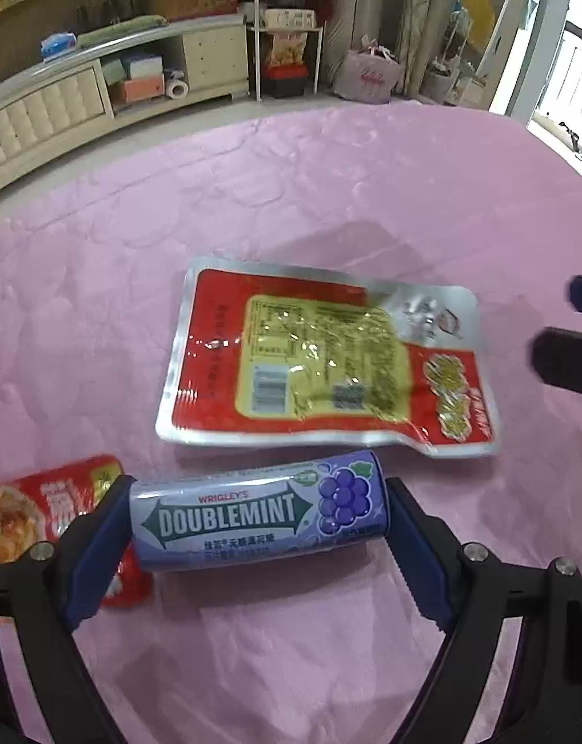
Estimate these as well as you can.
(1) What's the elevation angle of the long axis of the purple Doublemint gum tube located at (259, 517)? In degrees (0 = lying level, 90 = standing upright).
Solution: 0°
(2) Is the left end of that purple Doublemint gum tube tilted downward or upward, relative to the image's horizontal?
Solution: down
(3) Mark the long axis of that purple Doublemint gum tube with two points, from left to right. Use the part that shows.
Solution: (131, 536) and (385, 487)
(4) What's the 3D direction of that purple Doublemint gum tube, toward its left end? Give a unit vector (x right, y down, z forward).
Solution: (-0.97, 0.17, -0.18)
